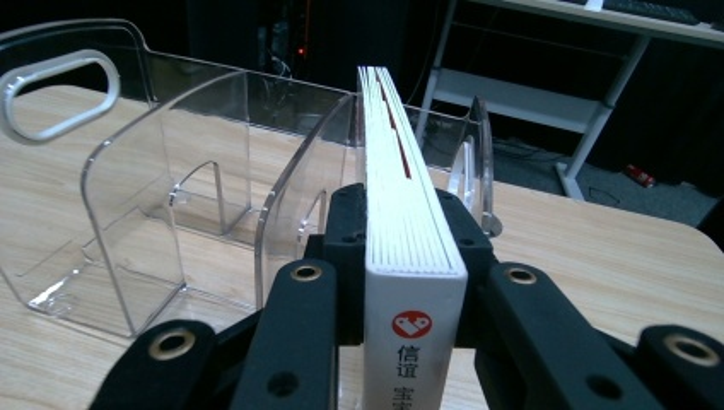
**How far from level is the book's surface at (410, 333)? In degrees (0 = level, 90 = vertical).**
78 deg

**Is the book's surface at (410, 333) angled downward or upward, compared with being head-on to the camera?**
down

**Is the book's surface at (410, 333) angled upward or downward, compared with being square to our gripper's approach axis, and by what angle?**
down by 8 deg

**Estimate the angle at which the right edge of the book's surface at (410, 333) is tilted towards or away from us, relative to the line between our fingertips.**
away by 1 deg

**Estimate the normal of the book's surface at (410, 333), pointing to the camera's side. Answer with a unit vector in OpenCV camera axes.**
[0.02, 0.42, -0.91]

